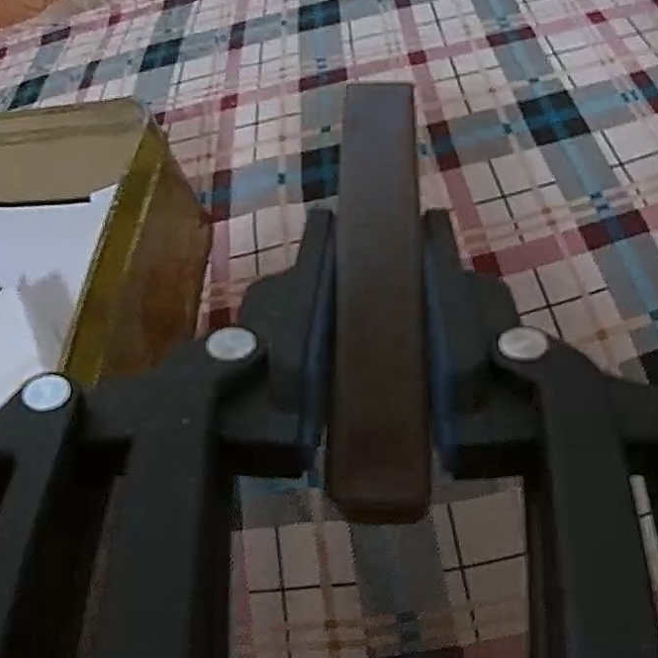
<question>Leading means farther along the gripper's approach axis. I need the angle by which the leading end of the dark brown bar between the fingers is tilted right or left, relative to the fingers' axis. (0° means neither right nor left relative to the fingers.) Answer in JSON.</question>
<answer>{"direction": "none", "degrees": 0}</answer>
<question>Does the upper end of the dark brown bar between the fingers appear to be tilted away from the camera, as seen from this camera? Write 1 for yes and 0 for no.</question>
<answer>1</answer>
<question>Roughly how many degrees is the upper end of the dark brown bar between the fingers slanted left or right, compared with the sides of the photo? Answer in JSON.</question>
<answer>{"direction": "left", "degrees": 1}</answer>
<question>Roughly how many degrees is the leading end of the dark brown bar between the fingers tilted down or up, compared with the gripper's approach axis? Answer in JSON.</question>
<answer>{"direction": "up", "degrees": 24}</answer>
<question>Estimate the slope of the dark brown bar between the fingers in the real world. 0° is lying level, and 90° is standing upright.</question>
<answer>1 deg</answer>
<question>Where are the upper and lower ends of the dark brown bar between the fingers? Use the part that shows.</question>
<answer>376,83 and 380,523</answer>
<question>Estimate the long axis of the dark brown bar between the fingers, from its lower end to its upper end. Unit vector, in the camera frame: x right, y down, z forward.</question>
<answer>[0.04, -0.89, 0.45]</answer>
